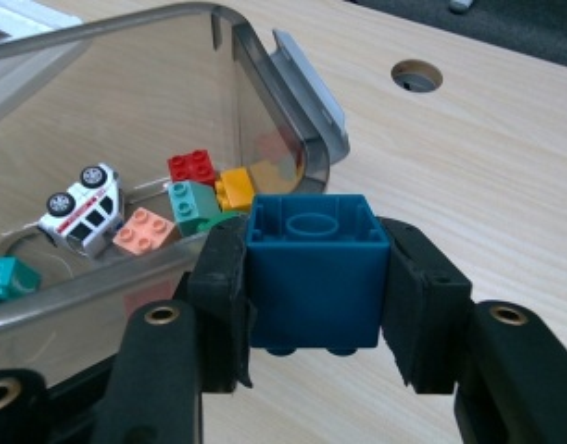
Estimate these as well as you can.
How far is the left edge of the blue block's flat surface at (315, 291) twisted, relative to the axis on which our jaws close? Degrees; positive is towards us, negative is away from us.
-4
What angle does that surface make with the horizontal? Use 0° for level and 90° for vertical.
49 degrees.
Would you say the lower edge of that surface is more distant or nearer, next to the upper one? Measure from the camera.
More distant.
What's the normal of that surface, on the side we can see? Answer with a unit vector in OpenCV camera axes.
(-0.04, 0.30, -0.95)
